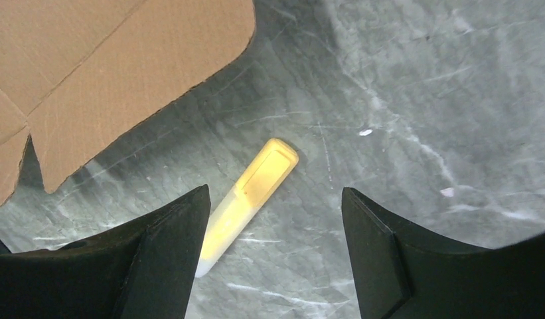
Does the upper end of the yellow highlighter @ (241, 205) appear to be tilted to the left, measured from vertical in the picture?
No.
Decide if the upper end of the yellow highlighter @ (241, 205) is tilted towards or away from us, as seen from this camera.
Towards.
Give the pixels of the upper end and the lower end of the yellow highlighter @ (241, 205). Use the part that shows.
(285, 143) and (192, 274)
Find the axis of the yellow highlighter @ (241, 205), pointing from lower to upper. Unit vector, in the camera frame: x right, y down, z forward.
x=0.55, y=-0.79, z=-0.27
